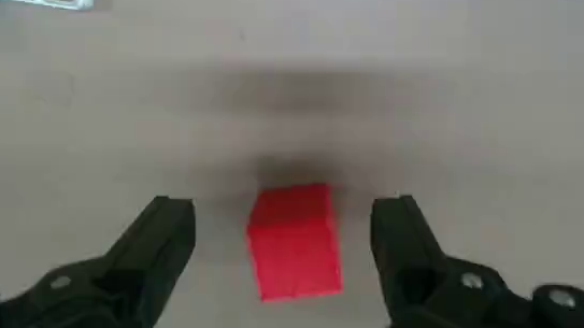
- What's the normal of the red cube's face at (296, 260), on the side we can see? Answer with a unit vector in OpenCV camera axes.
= (-0.06, 0.34, -0.94)
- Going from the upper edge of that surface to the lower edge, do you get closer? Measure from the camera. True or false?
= false
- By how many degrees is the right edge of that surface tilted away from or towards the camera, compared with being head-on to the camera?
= 3 deg towards
